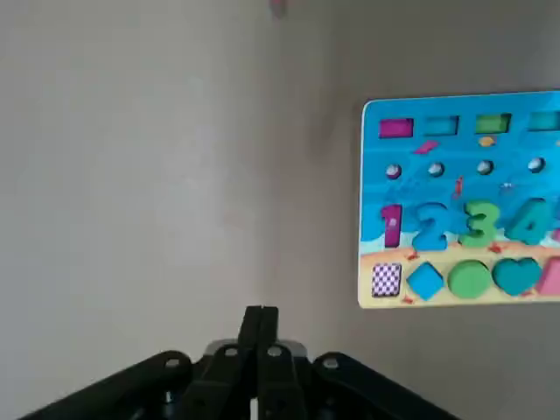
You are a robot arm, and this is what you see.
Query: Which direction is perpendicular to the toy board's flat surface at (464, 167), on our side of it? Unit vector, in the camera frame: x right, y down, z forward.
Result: (-0.03, 0.31, -0.95)
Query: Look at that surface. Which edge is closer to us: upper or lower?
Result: Upper.
